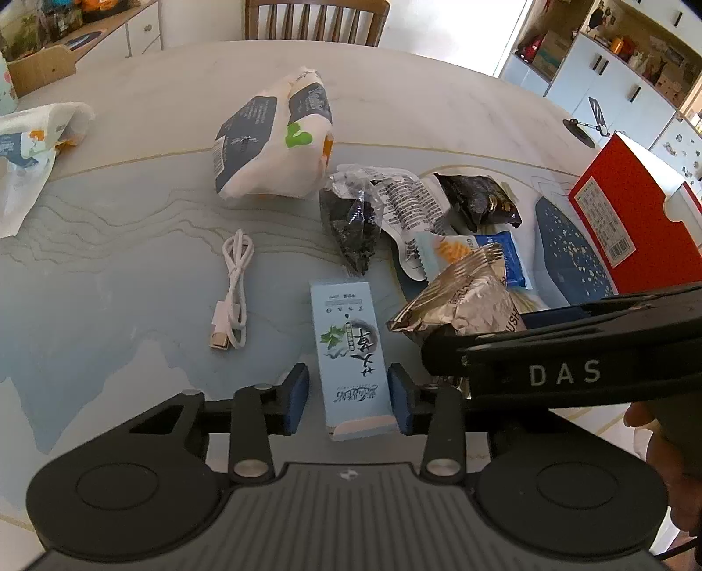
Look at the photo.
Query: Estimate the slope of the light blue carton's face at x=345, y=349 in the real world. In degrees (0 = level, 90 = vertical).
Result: 2 degrees.
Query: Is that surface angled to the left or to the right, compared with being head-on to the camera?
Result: To the right.
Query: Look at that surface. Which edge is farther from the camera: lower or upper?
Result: The upper edge.
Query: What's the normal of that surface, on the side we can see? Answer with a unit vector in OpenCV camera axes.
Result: (0.15, -0.51, -0.85)
